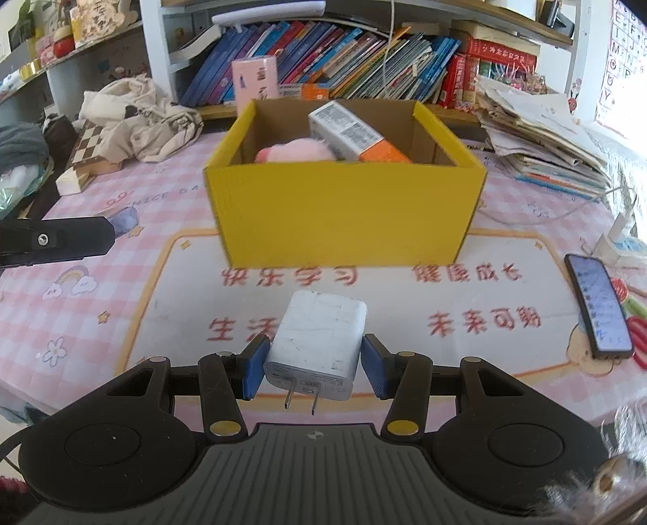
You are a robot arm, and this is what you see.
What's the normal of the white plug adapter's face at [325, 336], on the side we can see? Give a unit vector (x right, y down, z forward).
(0.00, -0.75, -0.66)

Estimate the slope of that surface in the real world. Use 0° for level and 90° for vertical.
5 degrees

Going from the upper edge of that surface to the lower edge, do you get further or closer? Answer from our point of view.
Closer

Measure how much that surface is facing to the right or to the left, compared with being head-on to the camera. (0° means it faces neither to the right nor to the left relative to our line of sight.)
Right by 1 degree

